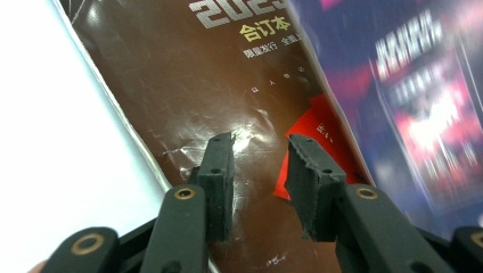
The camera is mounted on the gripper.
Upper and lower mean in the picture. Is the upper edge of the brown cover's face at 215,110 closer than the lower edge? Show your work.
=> Normal (right, down, forward): [0.28, -0.43, -0.86]
Result: No
